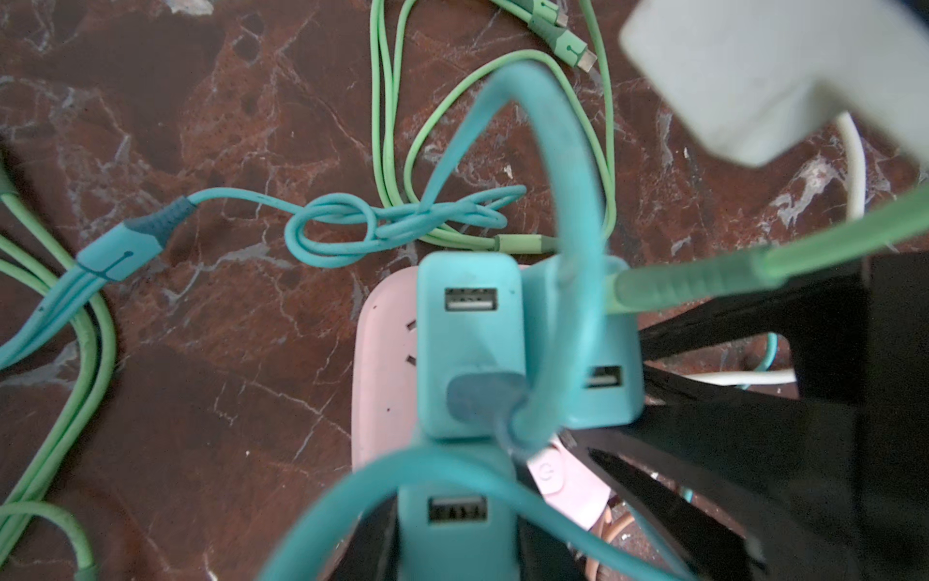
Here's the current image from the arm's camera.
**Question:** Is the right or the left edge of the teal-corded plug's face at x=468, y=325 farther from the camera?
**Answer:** Right

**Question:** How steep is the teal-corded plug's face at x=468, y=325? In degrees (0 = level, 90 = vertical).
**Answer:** 4 degrees

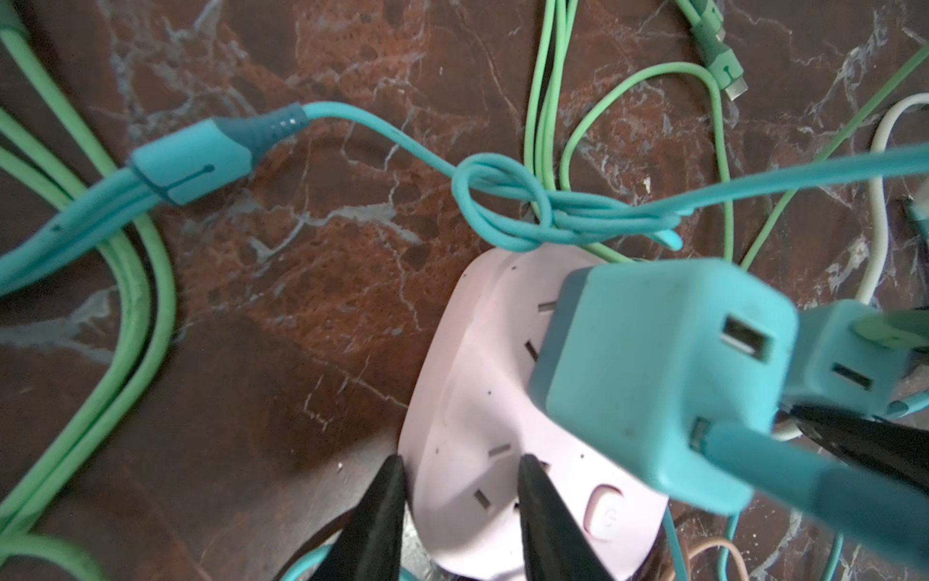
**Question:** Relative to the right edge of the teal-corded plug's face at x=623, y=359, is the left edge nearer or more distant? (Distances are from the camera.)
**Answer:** More distant

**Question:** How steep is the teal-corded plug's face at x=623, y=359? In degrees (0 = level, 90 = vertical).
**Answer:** 88 degrees

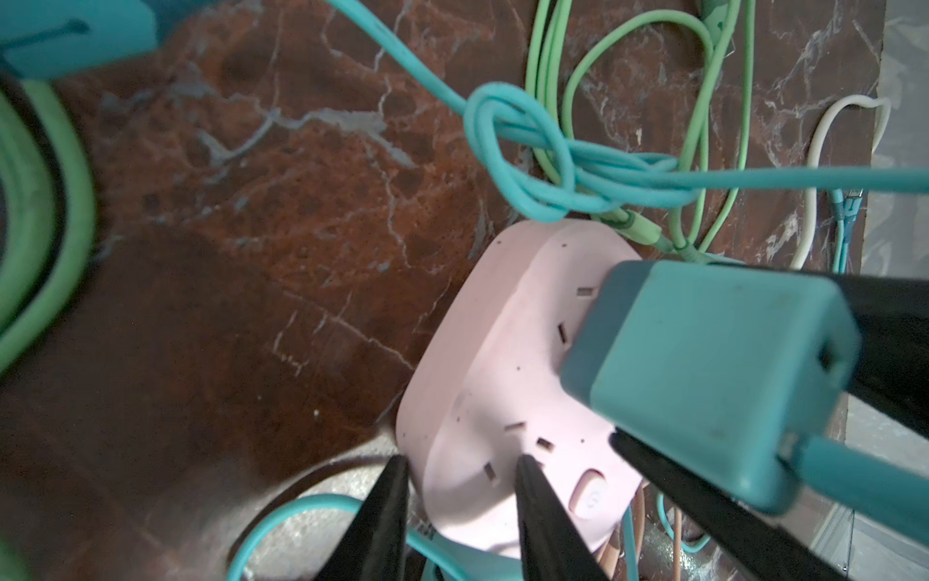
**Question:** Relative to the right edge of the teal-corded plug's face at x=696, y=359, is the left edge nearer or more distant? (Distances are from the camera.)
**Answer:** More distant

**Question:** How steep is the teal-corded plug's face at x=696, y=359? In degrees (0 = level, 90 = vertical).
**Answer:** 89 degrees

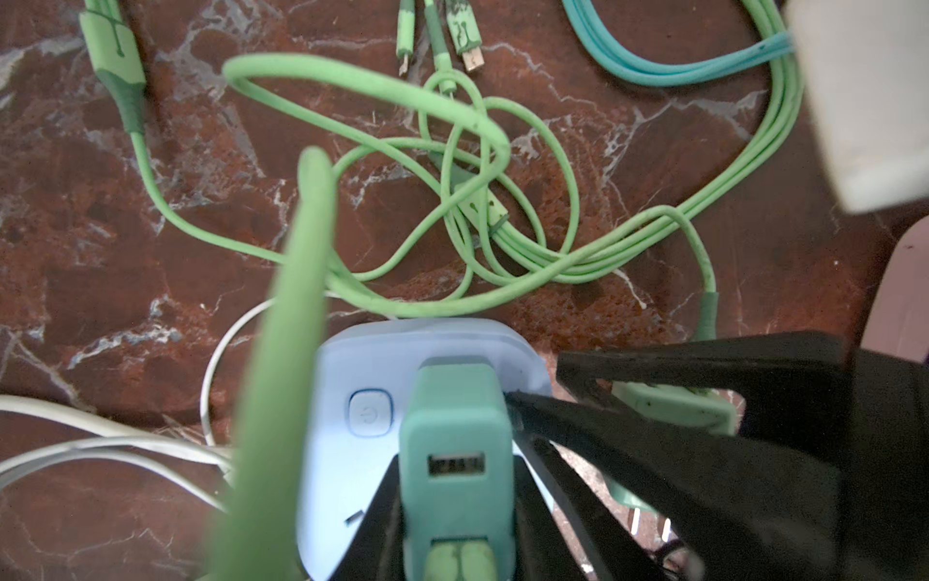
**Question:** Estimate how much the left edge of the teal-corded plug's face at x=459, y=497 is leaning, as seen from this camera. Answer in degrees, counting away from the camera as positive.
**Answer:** -1

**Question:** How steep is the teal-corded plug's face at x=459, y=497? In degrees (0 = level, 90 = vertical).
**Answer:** 5 degrees

